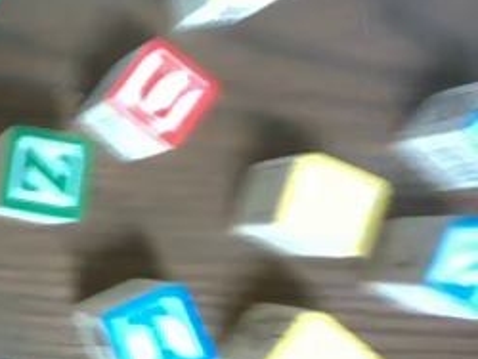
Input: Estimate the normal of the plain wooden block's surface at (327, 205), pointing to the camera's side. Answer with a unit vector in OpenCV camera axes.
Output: (0.51, -0.08, -0.85)
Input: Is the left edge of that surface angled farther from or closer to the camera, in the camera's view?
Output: Closer
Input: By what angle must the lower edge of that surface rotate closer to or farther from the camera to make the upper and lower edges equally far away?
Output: Turn it 4 deg farther from the camera
